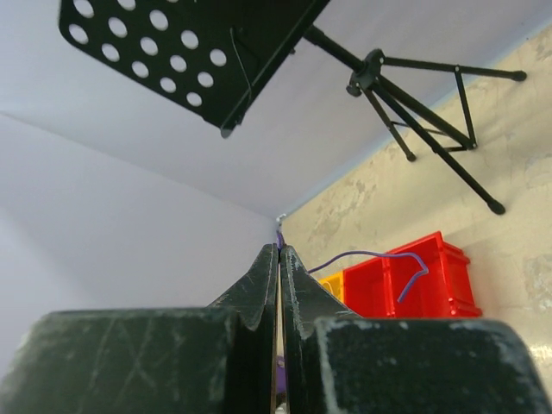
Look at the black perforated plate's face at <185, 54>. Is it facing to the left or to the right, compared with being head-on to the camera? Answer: Left
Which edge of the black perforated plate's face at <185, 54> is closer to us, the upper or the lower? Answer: The upper edge
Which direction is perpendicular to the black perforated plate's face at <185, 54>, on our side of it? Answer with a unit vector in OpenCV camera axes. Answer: [-0.12, 0.79, -0.60]
